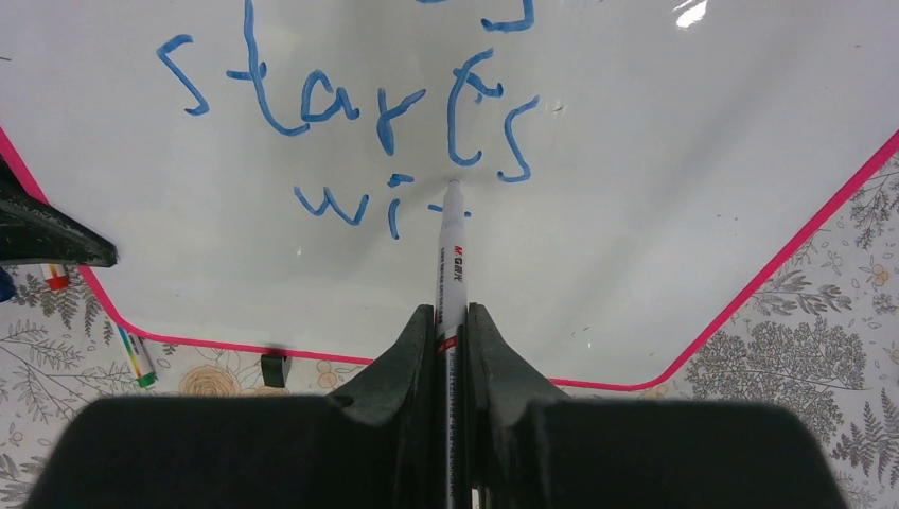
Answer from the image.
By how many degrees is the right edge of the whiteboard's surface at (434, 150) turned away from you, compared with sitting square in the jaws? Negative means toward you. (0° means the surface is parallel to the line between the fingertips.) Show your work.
Normal (right, down, forward): [-0.03, 0.71, -0.70]
Line between the fingertips: [1.00, -0.01, -0.02]
Result: -1
